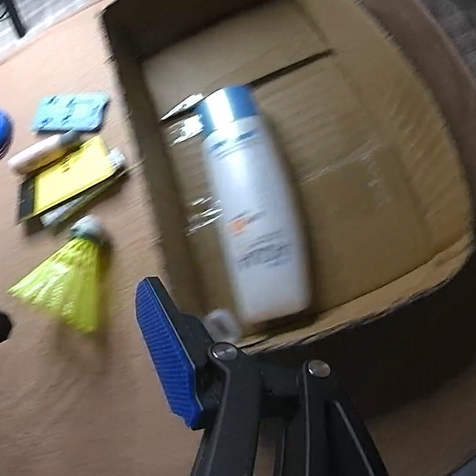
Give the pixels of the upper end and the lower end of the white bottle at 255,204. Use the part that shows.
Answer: 220,89 and 274,323
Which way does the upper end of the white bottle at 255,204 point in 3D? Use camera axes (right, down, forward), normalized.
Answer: x=-0.19, y=-0.95, z=0.26
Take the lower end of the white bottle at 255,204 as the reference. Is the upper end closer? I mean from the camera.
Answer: No.
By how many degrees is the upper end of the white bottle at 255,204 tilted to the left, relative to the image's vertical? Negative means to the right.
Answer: 13
